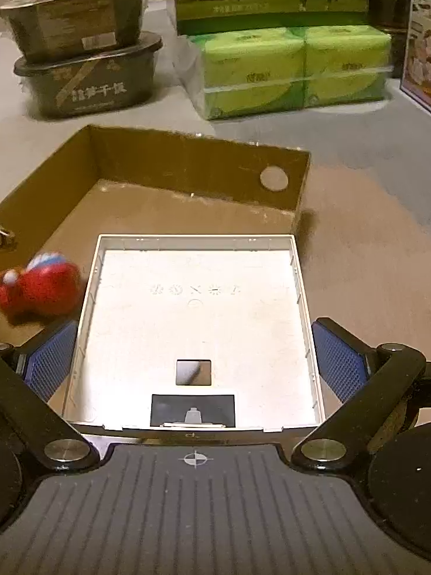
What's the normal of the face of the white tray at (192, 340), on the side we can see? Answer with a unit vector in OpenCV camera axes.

[0.03, -0.60, -0.80]

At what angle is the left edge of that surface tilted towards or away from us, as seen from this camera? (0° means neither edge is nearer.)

0°.

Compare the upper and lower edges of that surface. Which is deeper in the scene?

Upper.

